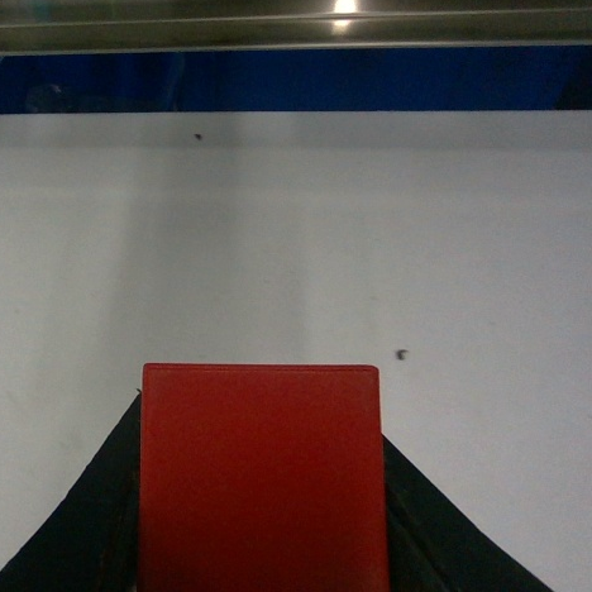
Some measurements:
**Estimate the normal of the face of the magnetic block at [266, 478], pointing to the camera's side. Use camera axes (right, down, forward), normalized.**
[0.16, -0.17, -0.97]

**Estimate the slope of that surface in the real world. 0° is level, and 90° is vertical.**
20°

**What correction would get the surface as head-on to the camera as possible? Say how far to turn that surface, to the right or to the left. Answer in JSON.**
{"turn": "left", "degrees": 6}

